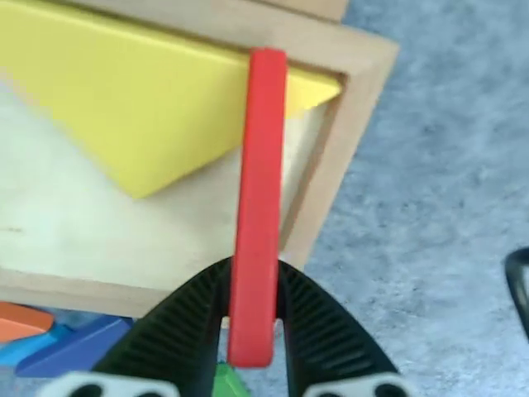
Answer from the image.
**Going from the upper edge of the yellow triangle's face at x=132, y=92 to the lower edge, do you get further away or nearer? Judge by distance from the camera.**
further away

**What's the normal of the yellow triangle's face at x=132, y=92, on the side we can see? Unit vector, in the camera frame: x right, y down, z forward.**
[0.02, 0.58, -0.81]

